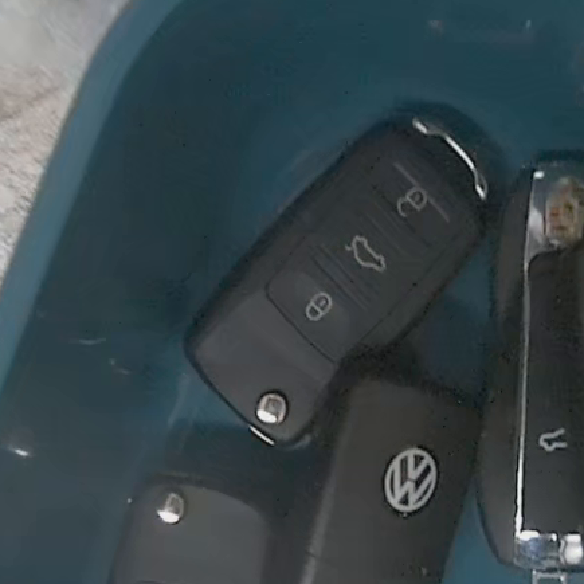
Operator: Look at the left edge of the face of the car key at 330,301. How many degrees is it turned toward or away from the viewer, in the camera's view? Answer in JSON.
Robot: {"direction": "away", "degrees": 1}
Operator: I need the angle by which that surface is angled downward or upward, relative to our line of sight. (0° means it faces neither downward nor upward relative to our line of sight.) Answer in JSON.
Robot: {"direction": "down", "degrees": 1}
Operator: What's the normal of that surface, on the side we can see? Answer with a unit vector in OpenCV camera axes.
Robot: x=-0.06, y=0.02, z=-1.00
